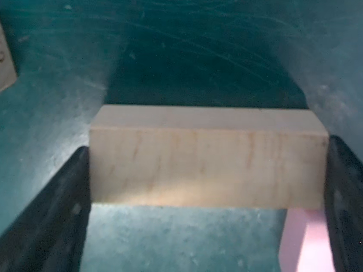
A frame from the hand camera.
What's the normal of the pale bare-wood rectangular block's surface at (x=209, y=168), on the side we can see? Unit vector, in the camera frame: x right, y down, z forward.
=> (0.00, 0.46, -0.89)
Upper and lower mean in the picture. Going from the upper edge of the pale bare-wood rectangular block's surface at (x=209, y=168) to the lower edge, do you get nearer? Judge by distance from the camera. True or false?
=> false
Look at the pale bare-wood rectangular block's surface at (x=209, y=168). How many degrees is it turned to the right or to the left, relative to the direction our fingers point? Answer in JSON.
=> {"direction": "right", "degrees": 2}
